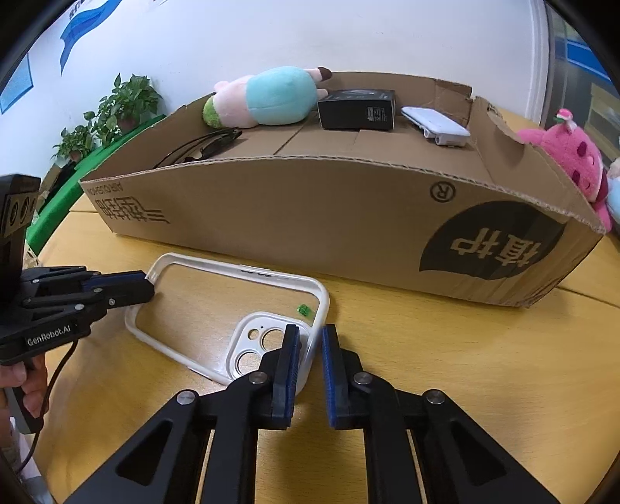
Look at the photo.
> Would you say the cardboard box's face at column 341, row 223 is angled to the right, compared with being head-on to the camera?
No
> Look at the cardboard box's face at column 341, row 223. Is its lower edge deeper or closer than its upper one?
Deeper
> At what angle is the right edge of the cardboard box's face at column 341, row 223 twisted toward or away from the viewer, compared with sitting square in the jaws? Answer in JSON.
{"direction": "toward", "degrees": 17}
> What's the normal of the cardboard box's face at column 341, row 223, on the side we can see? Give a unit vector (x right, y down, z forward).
[-0.30, 0.79, -0.54]
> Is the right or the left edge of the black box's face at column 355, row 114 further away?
Left
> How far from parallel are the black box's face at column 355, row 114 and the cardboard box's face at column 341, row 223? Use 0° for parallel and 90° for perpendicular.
6 deg
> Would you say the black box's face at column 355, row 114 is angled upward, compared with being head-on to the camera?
No
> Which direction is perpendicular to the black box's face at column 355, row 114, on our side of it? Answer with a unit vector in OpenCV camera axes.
[-0.32, 0.72, -0.61]
